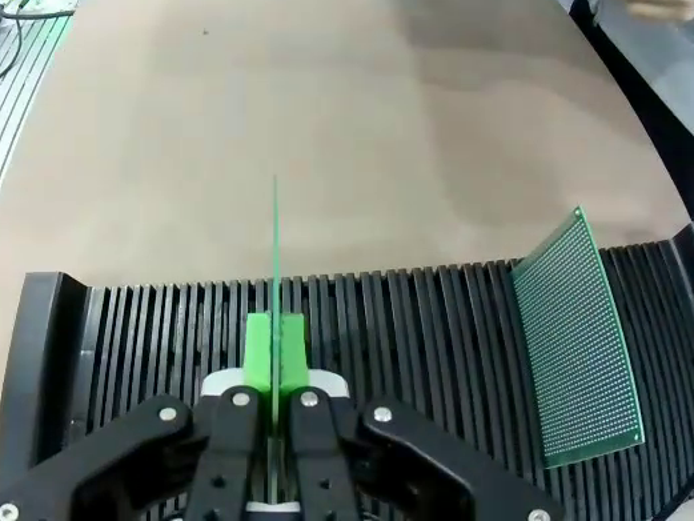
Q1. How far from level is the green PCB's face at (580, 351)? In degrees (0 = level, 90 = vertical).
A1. 77 degrees

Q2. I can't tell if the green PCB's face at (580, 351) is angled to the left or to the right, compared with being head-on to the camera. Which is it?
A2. left

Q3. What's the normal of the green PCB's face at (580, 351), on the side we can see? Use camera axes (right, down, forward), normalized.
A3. x=-0.97, y=-0.04, z=-0.25

